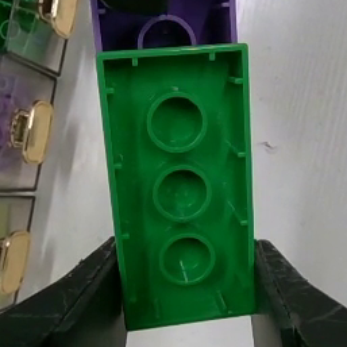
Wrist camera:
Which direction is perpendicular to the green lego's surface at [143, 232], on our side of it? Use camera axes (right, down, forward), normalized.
[0.10, 0.08, -0.99]
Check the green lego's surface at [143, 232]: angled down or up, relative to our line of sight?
down
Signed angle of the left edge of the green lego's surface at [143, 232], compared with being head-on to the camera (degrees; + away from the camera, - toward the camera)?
-3
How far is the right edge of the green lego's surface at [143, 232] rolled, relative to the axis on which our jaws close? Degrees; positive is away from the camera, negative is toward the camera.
10
